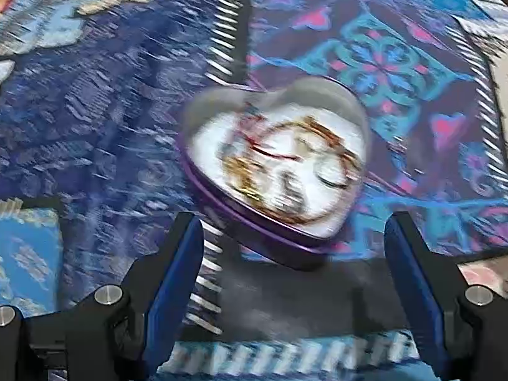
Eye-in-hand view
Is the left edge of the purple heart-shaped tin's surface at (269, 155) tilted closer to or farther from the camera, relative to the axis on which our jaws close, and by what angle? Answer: Closer to the camera by 6°.
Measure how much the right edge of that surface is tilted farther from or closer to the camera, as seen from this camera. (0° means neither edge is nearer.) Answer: Farther from the camera by 5°.
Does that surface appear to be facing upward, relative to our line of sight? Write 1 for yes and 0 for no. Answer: 1
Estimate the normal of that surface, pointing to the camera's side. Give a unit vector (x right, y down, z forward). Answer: [0.04, -0.55, -0.83]
